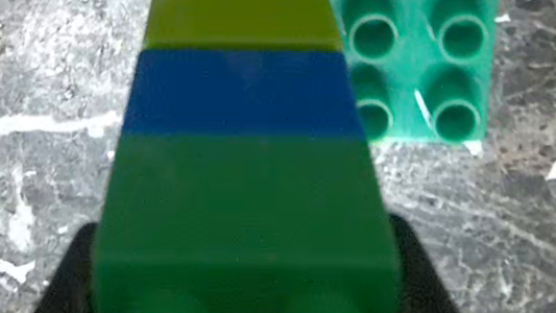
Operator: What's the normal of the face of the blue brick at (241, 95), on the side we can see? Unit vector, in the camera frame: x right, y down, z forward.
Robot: [0.04, -0.76, -0.65]
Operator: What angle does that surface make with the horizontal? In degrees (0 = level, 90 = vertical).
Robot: 86 degrees
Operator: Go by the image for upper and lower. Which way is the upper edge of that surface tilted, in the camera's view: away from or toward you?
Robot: away
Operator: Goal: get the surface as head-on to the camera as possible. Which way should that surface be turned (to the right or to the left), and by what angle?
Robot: turn it 2 degrees left
